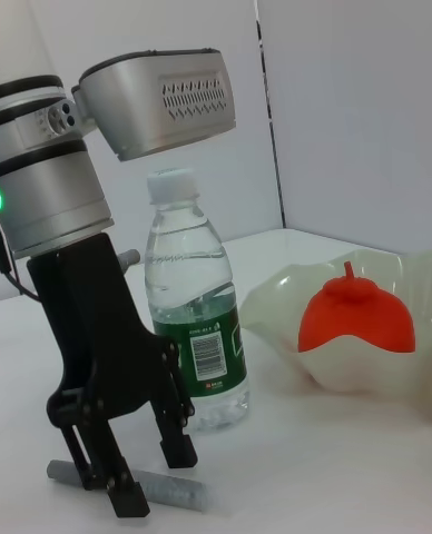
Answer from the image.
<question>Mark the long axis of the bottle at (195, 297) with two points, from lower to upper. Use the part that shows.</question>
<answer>(226, 427) and (164, 170)</answer>
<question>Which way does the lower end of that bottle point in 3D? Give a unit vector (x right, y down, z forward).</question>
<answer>(0.23, 0.97, 0.13)</answer>
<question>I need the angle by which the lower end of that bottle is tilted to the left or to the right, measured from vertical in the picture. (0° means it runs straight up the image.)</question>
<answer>13 deg right</answer>
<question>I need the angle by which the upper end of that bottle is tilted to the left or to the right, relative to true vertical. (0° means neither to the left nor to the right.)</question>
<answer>4 deg left</answer>
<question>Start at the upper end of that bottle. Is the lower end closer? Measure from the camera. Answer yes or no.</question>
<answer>no</answer>
